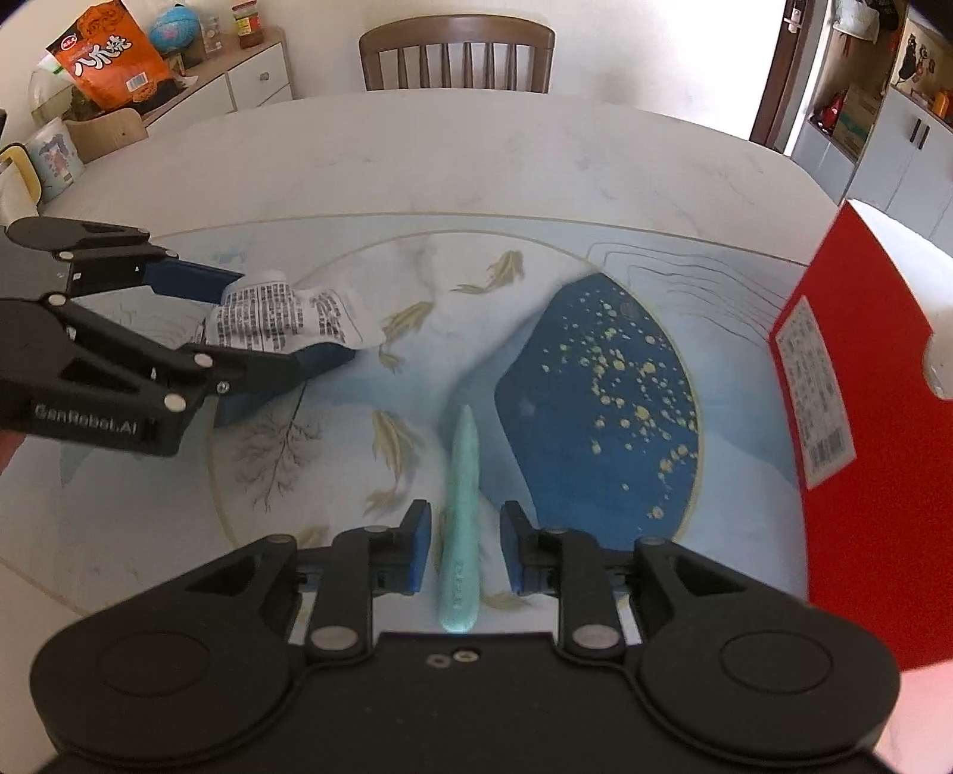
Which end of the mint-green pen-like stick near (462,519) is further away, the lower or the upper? Upper.
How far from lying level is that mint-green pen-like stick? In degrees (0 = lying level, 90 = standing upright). 3 degrees.
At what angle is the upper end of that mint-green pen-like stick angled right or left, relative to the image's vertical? Right by 2 degrees.
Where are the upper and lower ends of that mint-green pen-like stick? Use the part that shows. (466,404) and (458,633)
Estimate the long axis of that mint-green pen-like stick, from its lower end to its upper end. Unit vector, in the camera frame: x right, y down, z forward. [0.02, -0.79, 0.61]
